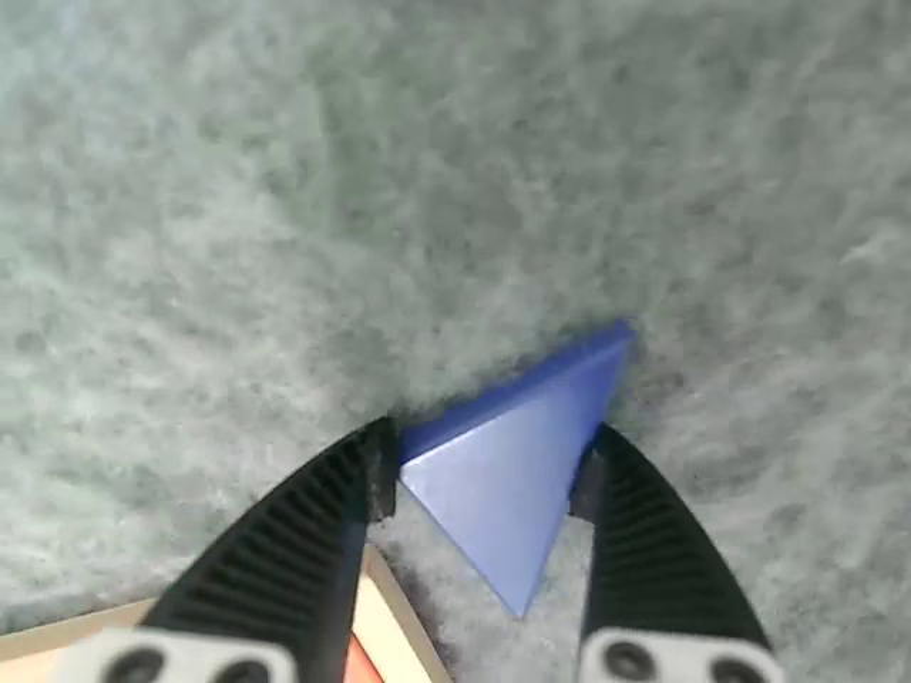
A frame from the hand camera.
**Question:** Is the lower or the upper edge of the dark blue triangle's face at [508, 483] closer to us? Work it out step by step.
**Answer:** Normal (right, down, forward): x=-0.05, y=0.37, z=-0.93
Result: the upper edge

